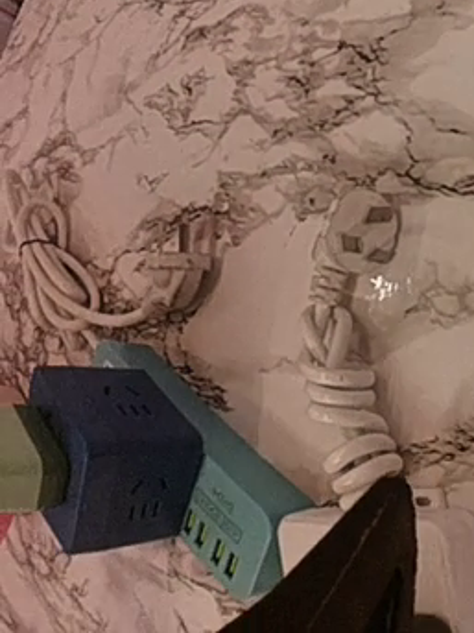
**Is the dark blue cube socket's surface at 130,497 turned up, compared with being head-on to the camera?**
No.

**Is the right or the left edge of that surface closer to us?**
Left.

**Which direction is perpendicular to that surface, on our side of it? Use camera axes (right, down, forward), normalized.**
[0.56, 0.45, -0.69]

